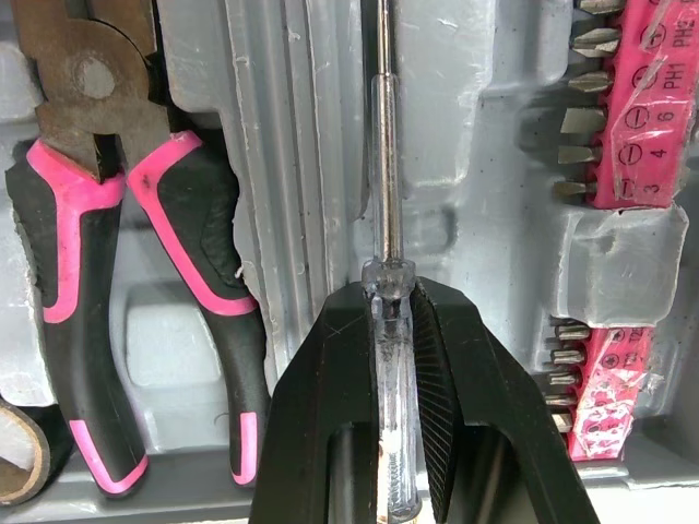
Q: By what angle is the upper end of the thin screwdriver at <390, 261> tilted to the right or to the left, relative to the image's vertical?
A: 3° to the left
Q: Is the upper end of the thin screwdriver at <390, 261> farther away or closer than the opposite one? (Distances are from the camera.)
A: Closer
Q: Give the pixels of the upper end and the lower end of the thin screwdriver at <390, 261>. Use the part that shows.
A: <378, 0> and <402, 523>
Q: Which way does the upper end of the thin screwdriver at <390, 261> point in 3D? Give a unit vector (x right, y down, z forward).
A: (-0.06, -0.98, -0.18)
